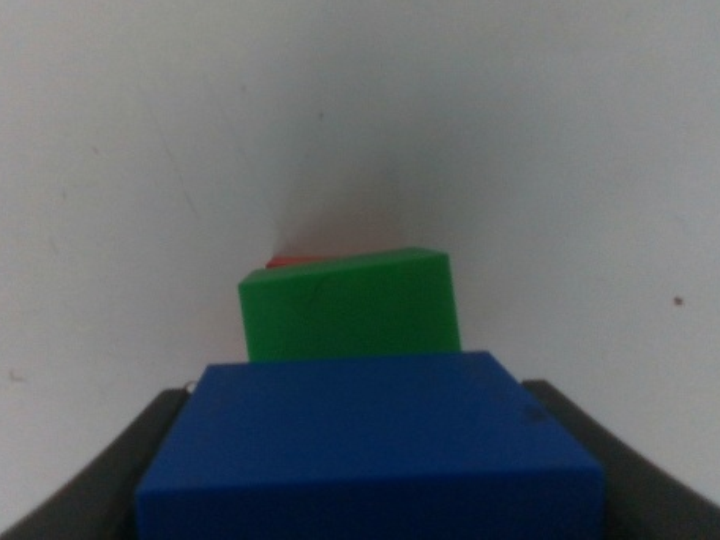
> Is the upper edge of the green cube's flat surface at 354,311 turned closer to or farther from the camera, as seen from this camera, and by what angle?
6° closer to the camera
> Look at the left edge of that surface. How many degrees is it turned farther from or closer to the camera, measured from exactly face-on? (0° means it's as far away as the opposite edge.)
5° closer to the camera
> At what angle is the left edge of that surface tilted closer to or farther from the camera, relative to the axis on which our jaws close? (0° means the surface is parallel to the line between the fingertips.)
4° closer to the camera
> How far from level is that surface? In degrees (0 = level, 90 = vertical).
2°
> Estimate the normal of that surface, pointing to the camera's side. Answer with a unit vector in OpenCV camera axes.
x=0.10, y=0.04, z=-0.99
